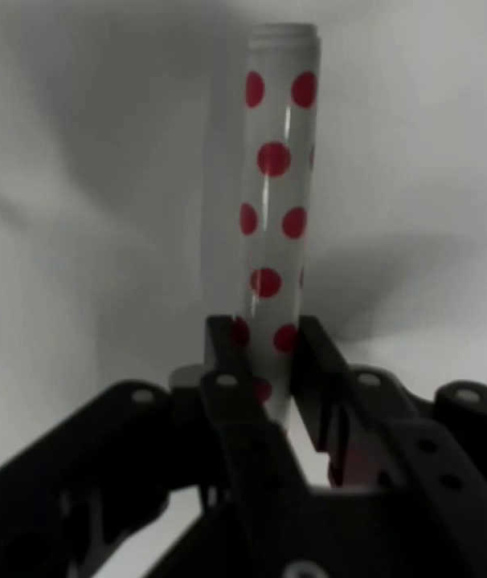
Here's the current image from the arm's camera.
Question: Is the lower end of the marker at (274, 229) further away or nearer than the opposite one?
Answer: further away

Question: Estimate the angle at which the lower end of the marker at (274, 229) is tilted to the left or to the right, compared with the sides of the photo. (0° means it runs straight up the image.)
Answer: 3° left

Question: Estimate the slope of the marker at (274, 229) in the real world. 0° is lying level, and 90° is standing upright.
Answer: 0°

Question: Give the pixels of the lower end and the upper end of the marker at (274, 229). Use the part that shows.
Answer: (266, 420) and (284, 23)

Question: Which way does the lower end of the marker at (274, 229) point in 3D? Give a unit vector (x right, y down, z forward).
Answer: [-0.03, 0.95, 0.32]

